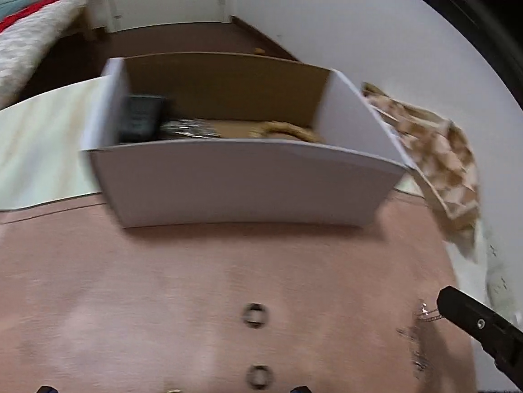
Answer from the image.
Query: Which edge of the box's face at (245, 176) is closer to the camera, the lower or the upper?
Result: the upper edge
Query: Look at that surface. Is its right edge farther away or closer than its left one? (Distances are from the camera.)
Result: farther away
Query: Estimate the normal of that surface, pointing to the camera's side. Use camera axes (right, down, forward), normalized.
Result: [0.19, 0.79, -0.59]
